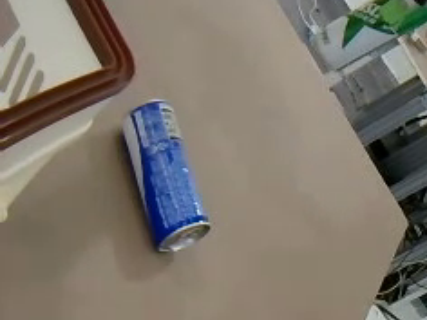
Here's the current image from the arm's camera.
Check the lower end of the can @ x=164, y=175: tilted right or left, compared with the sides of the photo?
Right
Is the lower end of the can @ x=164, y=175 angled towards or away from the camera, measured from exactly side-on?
Towards
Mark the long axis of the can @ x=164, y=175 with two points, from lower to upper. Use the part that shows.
x=187, y=246 and x=144, y=104
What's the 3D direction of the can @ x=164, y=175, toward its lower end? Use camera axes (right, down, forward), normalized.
(0.32, 0.87, -0.37)
